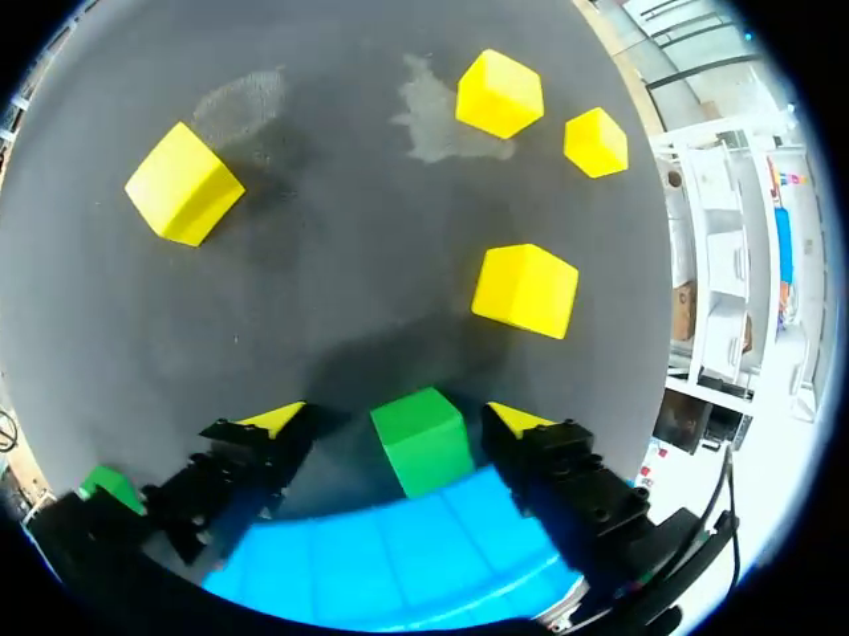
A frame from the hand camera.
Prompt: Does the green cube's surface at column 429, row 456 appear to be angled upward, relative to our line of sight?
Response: No

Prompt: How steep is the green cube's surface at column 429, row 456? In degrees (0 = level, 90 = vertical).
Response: 1 degree

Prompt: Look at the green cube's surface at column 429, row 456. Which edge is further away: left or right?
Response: Right

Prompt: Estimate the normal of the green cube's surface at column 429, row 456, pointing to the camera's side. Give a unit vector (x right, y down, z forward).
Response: [0.28, 0.13, -0.95]

